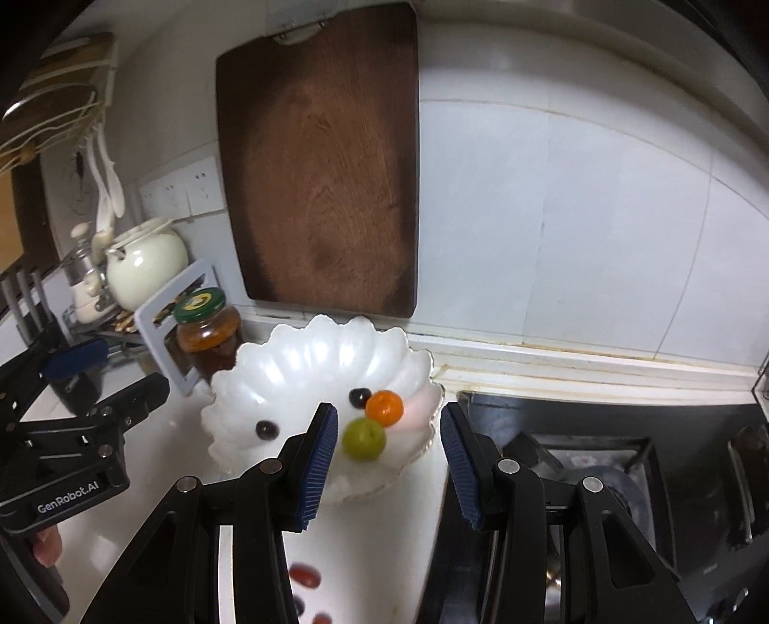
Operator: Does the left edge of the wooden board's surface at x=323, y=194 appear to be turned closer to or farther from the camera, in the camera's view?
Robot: Farther
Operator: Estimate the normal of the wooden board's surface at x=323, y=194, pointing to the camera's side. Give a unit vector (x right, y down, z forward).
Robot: [-0.27, 0.52, -0.81]
